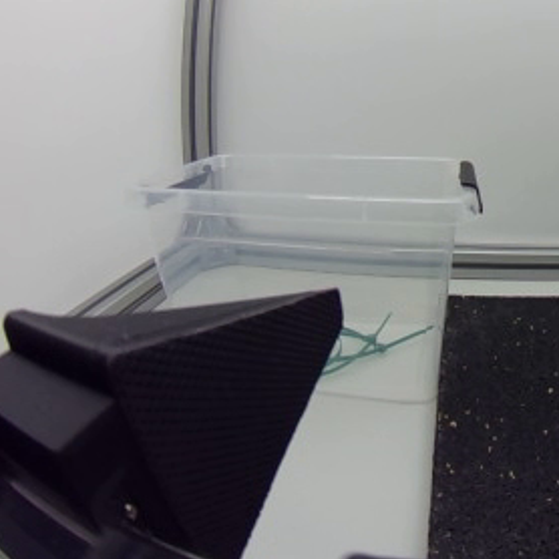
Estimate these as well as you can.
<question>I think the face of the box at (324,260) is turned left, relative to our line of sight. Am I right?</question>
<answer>Yes</answer>
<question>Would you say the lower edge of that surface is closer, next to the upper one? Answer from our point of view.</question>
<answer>No</answer>
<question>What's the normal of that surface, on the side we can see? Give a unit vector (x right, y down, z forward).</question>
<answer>x=-0.34, y=0.63, z=-0.70</answer>
